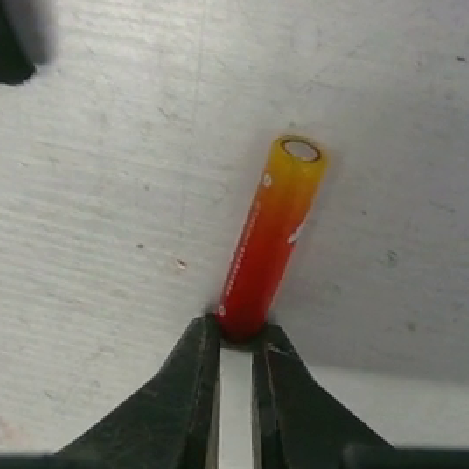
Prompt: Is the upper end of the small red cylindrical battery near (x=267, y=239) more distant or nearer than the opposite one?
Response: Nearer.

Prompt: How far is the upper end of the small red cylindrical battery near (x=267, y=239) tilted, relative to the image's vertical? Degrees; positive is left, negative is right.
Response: -19

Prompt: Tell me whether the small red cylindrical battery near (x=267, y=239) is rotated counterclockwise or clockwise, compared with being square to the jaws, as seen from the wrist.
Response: Clockwise.

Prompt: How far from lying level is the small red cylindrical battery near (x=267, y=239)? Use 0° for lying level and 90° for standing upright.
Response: 0°.

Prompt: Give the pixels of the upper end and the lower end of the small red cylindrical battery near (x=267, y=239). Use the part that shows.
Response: (x=302, y=137) and (x=231, y=340)

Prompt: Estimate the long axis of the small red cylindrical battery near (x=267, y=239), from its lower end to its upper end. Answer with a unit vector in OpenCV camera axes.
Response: (0.25, -0.79, -0.56)

